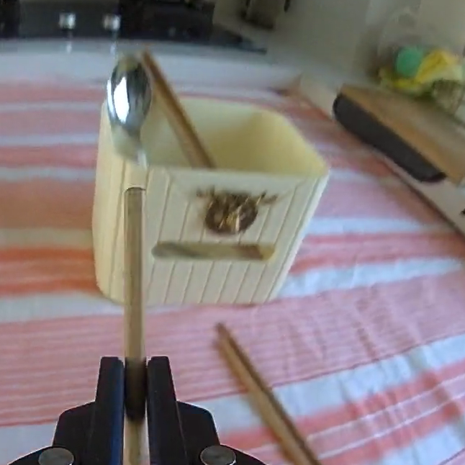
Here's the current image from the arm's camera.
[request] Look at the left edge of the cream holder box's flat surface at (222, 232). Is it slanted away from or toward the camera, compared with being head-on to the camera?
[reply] Toward
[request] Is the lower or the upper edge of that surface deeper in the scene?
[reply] Lower
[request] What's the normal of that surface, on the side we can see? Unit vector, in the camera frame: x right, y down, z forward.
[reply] [0.28, 0.63, -0.73]
